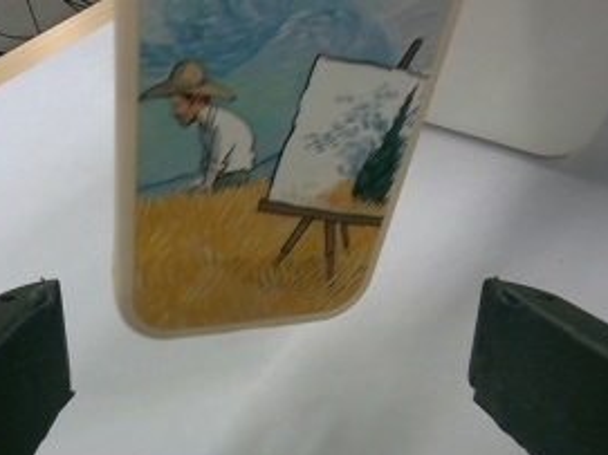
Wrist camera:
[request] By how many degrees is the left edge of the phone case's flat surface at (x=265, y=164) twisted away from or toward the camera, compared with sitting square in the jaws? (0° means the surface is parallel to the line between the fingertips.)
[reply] Toward the camera by 19 degrees.
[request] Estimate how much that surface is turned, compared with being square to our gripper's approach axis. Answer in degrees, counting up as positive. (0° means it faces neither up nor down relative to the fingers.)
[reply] -13
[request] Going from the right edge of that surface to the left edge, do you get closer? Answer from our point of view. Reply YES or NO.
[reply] YES
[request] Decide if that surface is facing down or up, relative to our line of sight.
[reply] Down.
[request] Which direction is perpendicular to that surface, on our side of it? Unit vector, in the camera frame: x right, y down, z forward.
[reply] (0.44, 0.42, -0.79)
